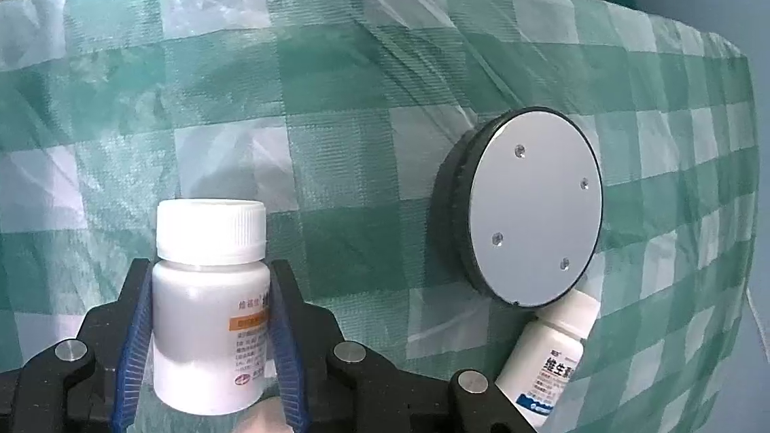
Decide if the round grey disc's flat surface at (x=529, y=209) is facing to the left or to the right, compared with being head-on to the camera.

Right.

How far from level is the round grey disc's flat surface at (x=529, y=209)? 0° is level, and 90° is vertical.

1°.

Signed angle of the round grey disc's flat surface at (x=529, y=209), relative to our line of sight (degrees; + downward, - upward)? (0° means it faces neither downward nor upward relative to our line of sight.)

4

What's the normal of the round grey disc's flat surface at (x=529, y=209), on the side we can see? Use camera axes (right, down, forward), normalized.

x=0.31, y=0.08, z=-0.95

